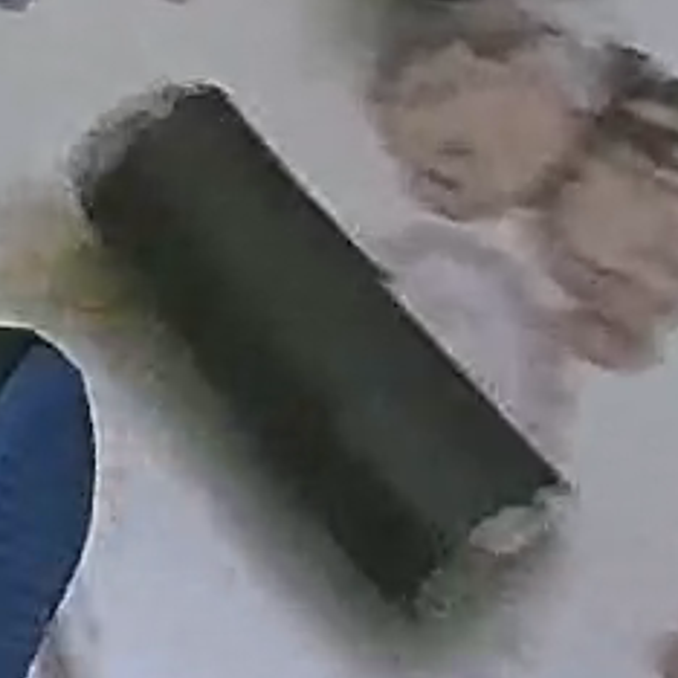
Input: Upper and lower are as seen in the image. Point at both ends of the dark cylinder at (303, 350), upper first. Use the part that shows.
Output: (119, 116) and (496, 576)
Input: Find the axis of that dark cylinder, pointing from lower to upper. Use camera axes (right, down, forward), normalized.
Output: (-0.58, -0.70, 0.43)
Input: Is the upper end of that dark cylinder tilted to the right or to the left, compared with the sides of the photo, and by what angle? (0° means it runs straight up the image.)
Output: 39 degrees left
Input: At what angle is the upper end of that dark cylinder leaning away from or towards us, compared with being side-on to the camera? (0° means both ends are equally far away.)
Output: 26 degrees away
